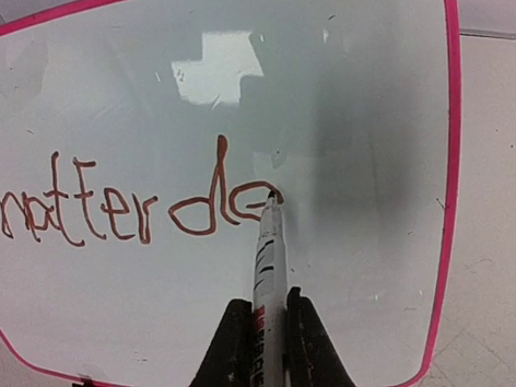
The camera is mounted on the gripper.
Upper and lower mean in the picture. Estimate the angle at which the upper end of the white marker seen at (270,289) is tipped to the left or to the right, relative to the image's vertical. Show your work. Ends: upper (271,191); lower (269,386)
Result: 1° to the right
